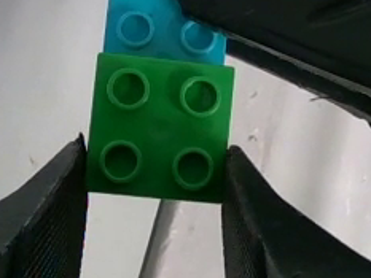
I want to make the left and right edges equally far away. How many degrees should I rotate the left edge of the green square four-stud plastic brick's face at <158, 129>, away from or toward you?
0 degrees
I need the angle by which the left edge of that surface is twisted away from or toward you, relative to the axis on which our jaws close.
toward me by 3 degrees
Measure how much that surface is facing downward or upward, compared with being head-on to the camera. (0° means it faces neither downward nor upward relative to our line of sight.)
downward by 2 degrees
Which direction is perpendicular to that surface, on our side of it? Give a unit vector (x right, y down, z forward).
(0.05, 0.04, -1.00)
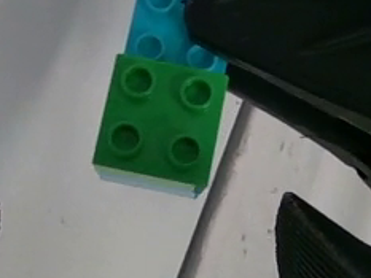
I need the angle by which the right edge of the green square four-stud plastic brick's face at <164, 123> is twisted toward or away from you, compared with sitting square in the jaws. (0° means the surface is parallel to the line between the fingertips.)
toward me by 1 degree
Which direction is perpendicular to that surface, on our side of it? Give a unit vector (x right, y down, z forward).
(0.03, -0.15, -0.99)
